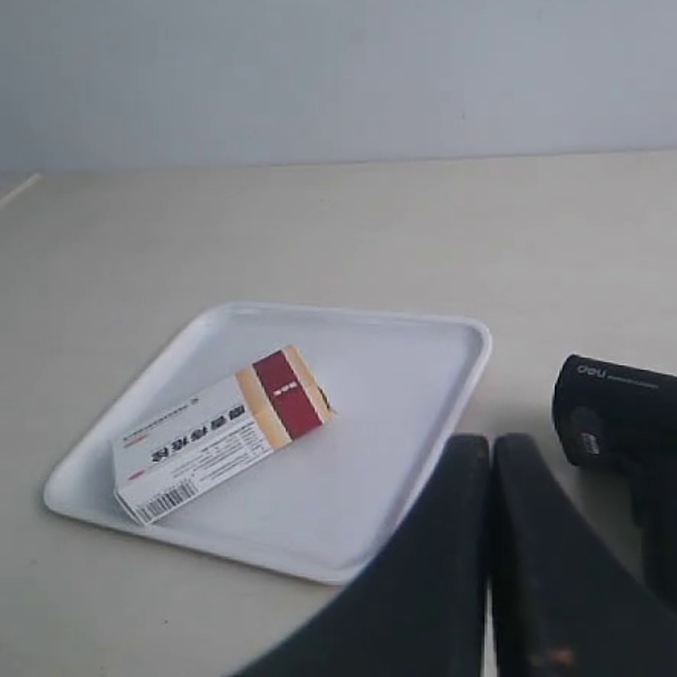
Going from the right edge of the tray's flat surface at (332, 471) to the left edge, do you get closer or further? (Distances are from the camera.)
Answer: Further.
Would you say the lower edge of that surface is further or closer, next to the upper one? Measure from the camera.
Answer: Closer.
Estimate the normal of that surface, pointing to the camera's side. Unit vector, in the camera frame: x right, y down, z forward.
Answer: x=-0.38, y=-0.71, z=-0.59
